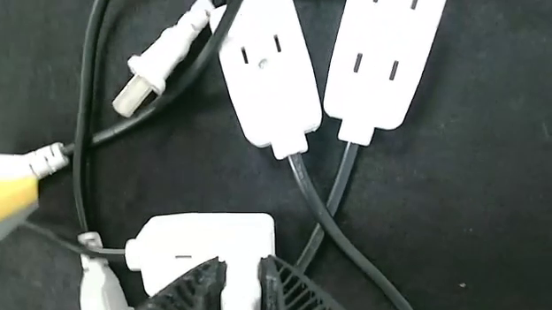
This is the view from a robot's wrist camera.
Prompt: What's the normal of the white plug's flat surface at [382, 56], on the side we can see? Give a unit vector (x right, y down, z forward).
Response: (-0.13, 0.15, -0.98)

